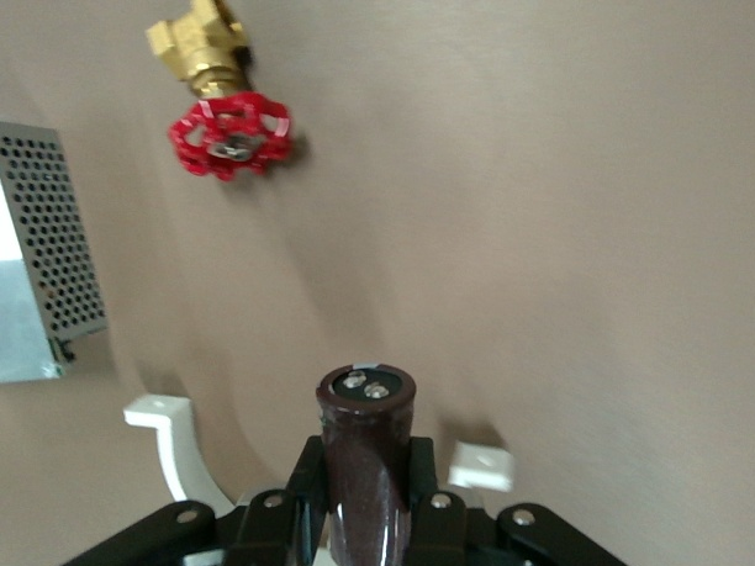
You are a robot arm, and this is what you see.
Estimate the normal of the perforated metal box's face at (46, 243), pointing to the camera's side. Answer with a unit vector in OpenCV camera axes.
(0.97, -0.13, -0.22)

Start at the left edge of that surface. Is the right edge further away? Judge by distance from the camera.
Yes.

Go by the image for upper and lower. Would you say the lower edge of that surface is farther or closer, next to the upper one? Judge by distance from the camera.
Closer.

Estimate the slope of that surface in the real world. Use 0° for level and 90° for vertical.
89 degrees.

